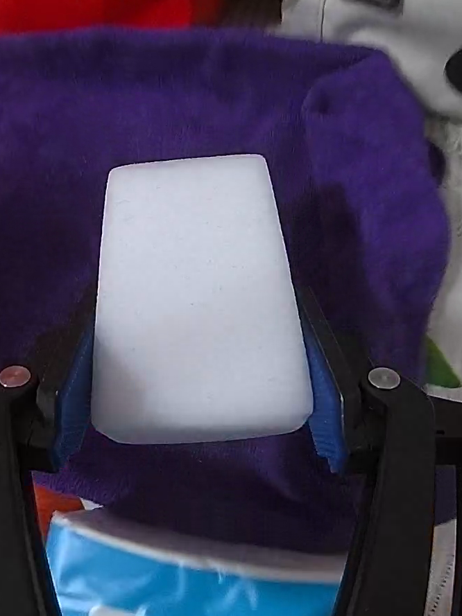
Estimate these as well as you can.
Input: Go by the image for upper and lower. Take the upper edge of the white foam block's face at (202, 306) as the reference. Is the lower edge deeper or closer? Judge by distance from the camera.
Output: closer
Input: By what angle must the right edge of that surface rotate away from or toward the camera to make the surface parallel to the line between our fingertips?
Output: turn it away from the camera by 3 degrees
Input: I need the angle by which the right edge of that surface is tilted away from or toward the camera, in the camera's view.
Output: toward by 3 degrees
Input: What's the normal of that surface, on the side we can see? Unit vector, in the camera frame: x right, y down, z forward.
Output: x=0.01, y=-0.38, z=-0.92
